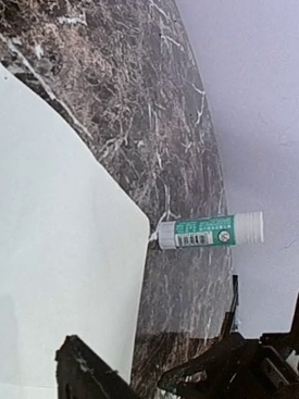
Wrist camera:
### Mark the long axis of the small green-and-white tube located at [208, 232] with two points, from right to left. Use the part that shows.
[263, 226] and [153, 237]

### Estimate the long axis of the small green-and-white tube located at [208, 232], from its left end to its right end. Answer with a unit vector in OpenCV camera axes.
(0.94, -0.11, -0.31)

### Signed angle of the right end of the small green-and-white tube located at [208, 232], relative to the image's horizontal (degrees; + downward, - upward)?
-6

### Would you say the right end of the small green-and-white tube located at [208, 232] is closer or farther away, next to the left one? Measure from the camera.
Closer

